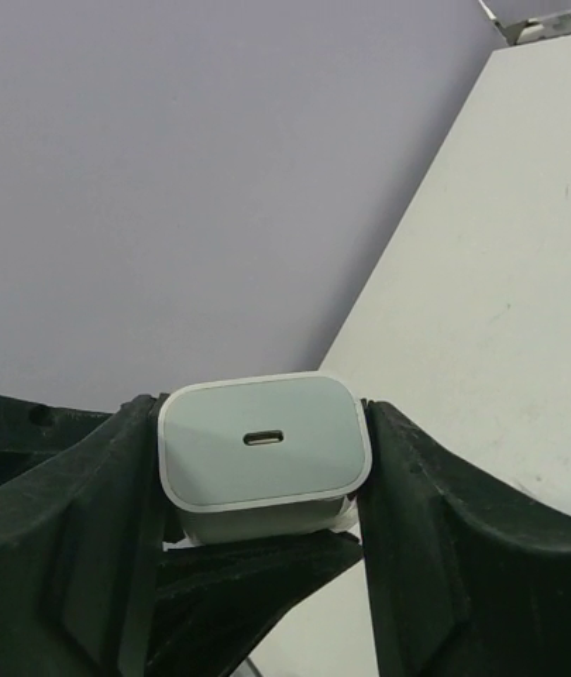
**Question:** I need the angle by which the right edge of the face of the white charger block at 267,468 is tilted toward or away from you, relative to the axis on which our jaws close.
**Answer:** 0 deg.

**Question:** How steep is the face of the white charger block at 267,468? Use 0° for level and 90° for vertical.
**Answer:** 49 deg.

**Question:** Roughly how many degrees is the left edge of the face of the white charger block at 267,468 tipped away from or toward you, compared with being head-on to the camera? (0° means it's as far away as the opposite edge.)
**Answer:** 0 deg.

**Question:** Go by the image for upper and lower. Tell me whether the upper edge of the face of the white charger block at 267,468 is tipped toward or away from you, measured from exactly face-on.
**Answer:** Away from me.

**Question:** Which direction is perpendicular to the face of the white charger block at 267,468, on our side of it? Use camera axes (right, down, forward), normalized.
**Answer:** x=0.03, y=-0.38, z=-0.92

